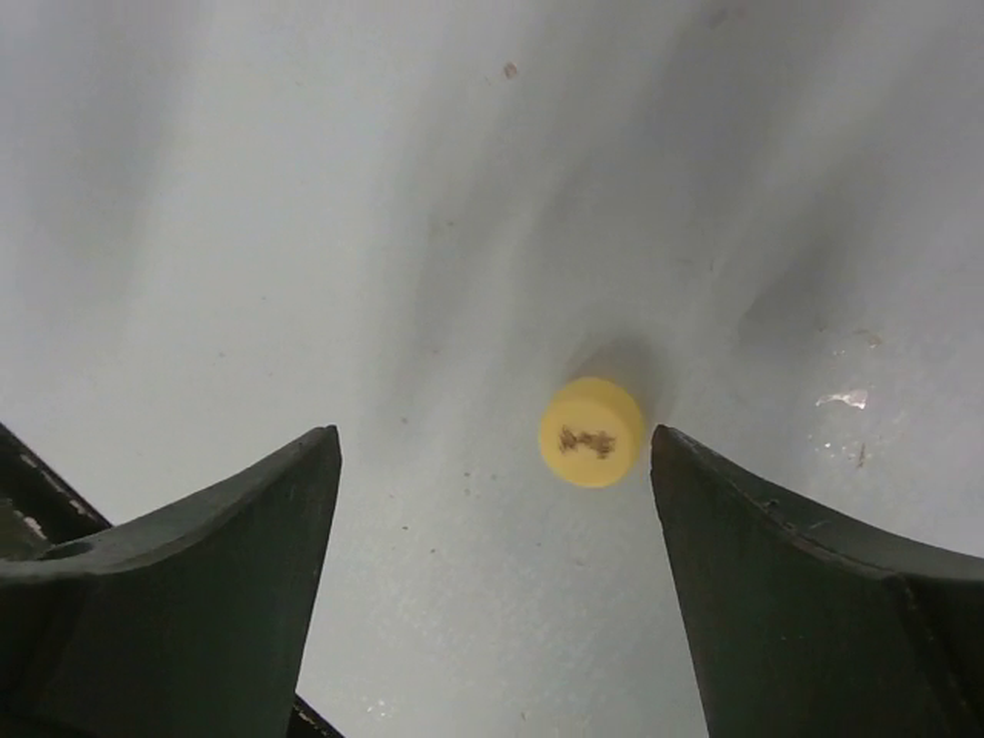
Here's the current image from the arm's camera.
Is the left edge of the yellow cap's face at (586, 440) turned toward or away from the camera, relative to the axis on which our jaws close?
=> away
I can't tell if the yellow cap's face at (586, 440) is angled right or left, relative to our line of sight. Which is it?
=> left
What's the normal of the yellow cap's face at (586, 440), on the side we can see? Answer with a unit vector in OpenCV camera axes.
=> [-0.30, 0.03, -0.95]
